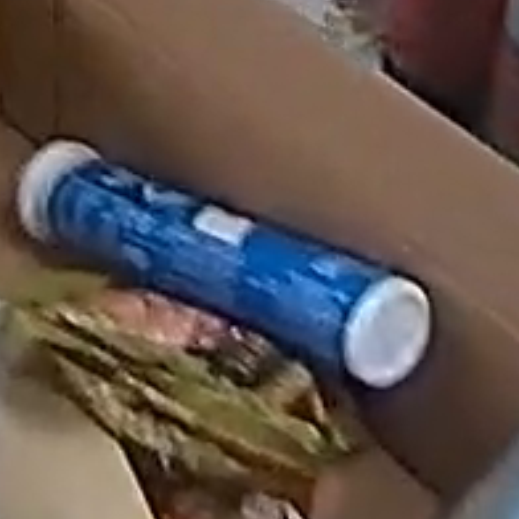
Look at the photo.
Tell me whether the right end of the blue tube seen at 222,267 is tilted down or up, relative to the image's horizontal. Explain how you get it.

Ends: right 428,350; left 17,178
Result: down

